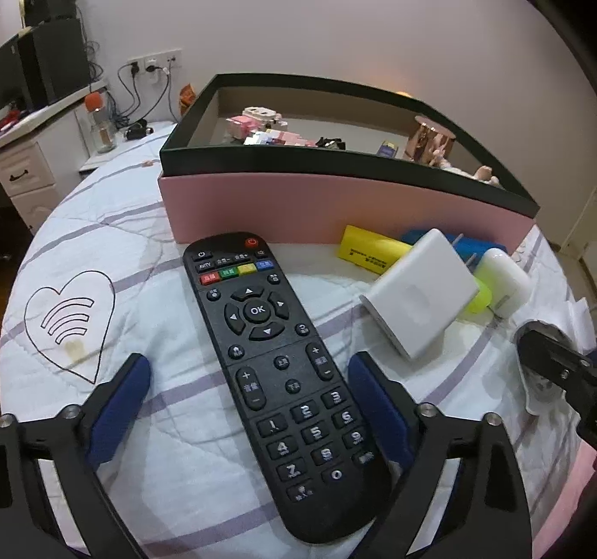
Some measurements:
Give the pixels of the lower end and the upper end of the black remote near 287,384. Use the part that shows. 353,532 and 219,231
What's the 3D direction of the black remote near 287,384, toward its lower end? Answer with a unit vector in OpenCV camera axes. [0.44, 0.75, -0.49]
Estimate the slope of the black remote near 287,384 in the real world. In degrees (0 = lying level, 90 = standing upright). 0 degrees
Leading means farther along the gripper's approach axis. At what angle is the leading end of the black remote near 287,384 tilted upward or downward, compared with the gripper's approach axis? 38 degrees up
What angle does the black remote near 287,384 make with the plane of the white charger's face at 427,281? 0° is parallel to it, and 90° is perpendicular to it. 25 degrees
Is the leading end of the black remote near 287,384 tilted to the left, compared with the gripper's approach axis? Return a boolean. true
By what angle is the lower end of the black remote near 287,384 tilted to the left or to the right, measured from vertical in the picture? 24 degrees right
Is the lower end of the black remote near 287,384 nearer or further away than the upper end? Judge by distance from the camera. nearer
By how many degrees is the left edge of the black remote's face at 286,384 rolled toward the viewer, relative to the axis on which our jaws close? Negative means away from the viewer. 1
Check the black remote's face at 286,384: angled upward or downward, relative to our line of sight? up
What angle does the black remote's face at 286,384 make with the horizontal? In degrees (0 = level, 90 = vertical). 3 degrees
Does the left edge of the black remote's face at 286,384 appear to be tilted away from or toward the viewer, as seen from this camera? toward
